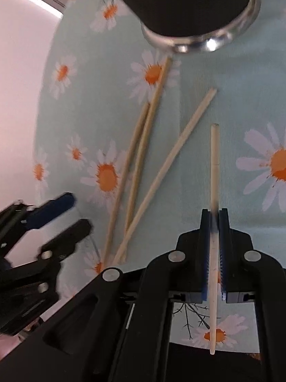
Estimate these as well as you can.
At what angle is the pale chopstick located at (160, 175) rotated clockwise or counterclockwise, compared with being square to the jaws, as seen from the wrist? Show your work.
Ends: upper (214, 88); lower (113, 265)
Axis, lower to upper (right, down, forward): [0.45, -0.81, -0.37]
Fingers: [0.31, -0.37, 0.88]
Result: 32° clockwise
